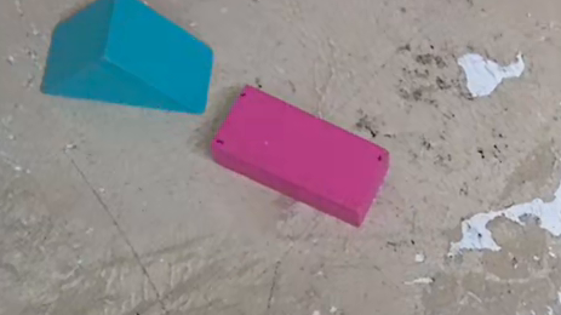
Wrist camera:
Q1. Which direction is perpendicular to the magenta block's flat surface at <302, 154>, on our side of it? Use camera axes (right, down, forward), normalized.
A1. x=-0.08, y=-0.43, z=-0.90

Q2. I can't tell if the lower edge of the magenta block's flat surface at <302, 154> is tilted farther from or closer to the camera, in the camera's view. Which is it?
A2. closer

